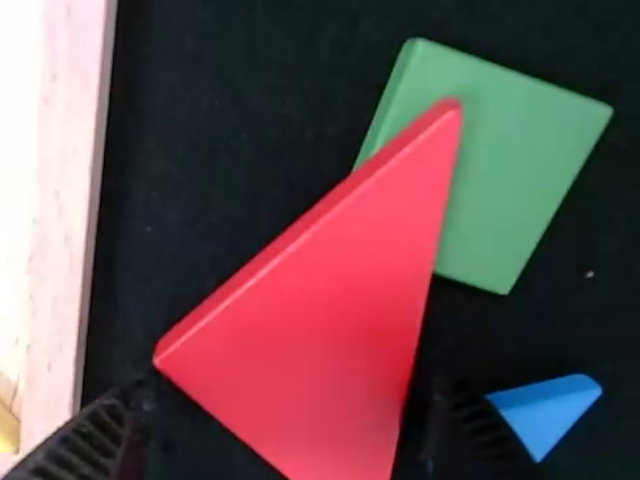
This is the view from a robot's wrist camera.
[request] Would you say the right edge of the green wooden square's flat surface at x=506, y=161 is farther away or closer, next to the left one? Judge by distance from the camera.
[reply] Farther away.
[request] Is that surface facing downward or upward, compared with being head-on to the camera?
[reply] Down.
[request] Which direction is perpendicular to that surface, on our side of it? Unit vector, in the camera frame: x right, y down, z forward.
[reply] (0.17, 0.26, -0.95)
